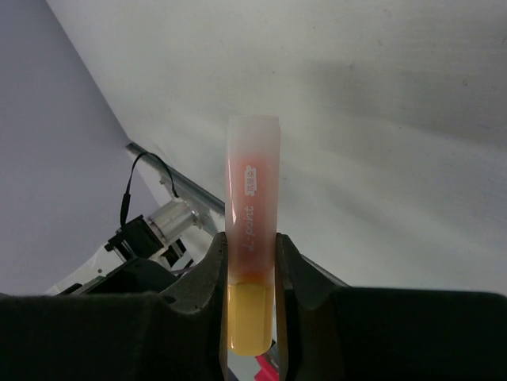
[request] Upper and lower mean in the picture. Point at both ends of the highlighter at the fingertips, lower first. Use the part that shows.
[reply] (247, 355) and (255, 115)
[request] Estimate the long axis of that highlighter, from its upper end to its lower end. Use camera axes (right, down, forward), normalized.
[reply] x=-0.03, y=0.99, z=0.15
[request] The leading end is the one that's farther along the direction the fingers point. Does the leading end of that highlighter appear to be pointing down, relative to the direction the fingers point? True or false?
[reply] false
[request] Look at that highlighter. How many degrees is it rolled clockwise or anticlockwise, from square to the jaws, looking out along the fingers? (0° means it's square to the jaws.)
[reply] 3 deg clockwise
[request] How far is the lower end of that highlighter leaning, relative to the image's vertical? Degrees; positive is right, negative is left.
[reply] -2
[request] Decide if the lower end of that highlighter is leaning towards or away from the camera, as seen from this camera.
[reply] away
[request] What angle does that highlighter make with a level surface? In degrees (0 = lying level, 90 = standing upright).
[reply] 32 deg
